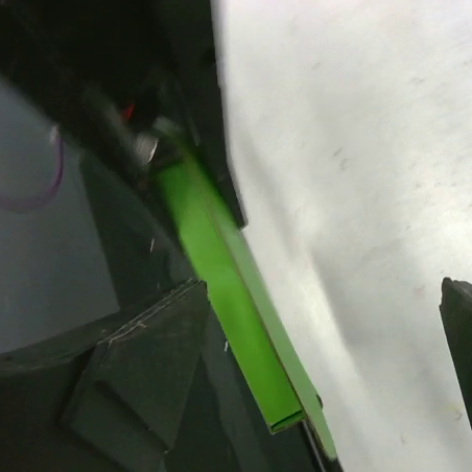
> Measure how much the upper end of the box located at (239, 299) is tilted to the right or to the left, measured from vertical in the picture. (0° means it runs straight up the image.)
left by 25°
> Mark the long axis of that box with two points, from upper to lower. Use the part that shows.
(164, 140) and (320, 468)
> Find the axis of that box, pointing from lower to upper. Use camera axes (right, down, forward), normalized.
x=-0.42, y=-0.90, z=0.09
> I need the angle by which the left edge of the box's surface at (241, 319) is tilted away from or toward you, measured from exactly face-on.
away by 16°
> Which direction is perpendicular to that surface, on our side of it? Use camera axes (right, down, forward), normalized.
x=-0.28, y=0.03, z=-0.96
